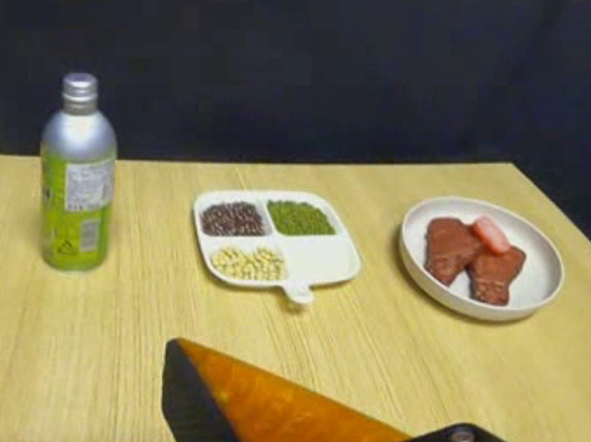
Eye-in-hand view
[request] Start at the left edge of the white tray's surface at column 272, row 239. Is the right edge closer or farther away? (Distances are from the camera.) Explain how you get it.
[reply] Normal (right, down, forward): (0.21, -0.78, -0.59)
Result: farther away
